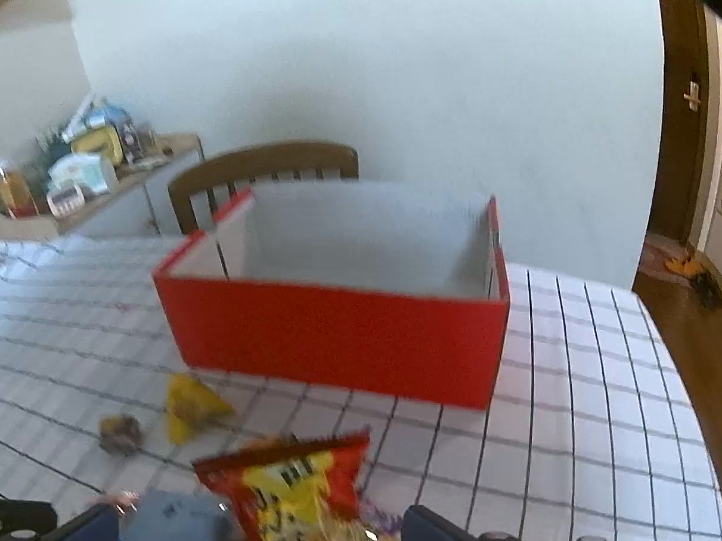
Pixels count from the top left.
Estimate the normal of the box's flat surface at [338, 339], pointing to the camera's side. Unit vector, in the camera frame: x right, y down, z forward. (-0.21, 0.57, -0.80)
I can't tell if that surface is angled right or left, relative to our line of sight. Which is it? left
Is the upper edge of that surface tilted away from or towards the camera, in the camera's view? towards the camera
